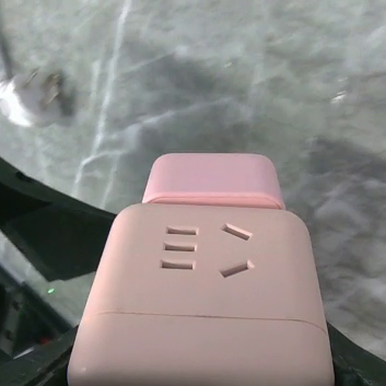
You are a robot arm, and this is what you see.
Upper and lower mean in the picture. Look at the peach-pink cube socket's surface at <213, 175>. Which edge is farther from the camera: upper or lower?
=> the upper edge
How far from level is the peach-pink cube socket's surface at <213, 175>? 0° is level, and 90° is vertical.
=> 84°
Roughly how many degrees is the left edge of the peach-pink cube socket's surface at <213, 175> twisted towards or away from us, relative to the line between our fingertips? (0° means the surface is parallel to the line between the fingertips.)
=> towards us by 2°
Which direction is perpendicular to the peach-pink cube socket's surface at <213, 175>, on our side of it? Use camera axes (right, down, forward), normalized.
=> x=-0.01, y=-0.84, z=-0.55
